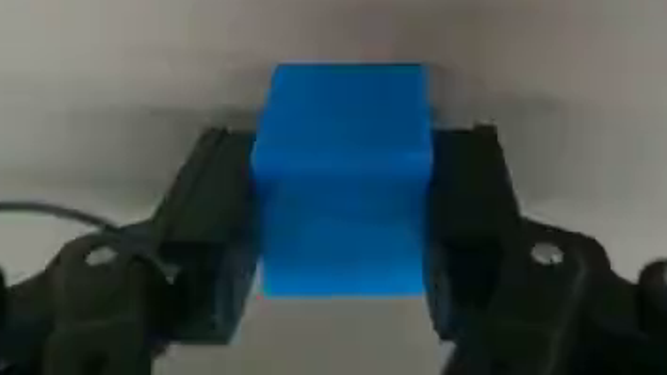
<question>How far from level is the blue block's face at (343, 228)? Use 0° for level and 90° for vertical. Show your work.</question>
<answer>Normal (right, down, forward): (-0.08, 0.65, -0.75)
Up: (-0.05, 0.60, -0.80)
Result: 5 deg.</answer>
